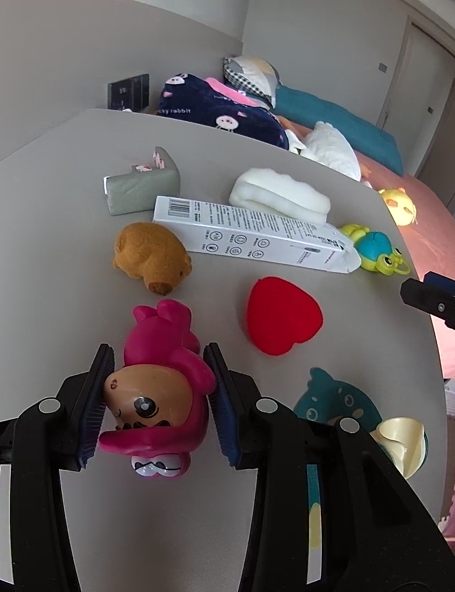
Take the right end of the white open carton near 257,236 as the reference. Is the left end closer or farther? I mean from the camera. closer
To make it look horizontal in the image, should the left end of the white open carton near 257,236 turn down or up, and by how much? turn it down by 11 degrees
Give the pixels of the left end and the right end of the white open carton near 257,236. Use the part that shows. 152,220 and 360,259
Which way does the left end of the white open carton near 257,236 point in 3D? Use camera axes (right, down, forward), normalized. [-0.95, -0.11, -0.29]
